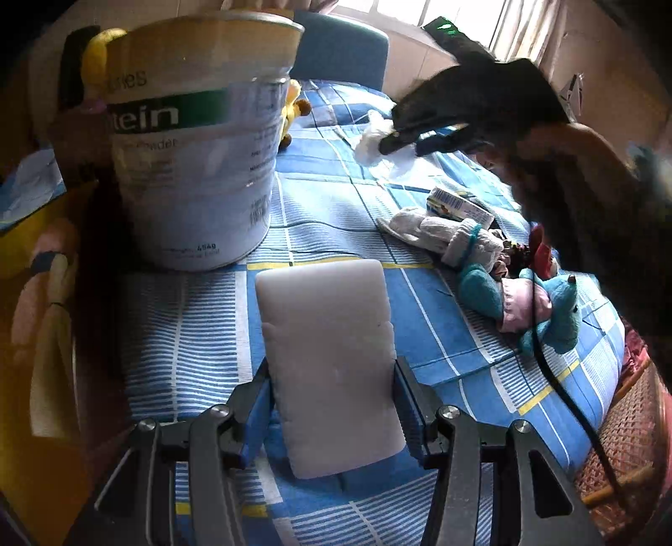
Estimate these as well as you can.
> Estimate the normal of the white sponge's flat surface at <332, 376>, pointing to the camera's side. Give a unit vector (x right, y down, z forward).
(0.22, -0.18, -0.96)
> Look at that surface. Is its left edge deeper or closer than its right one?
closer
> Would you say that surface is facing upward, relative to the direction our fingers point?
yep
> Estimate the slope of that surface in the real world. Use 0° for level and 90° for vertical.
32 degrees
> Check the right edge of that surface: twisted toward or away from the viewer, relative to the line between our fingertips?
away
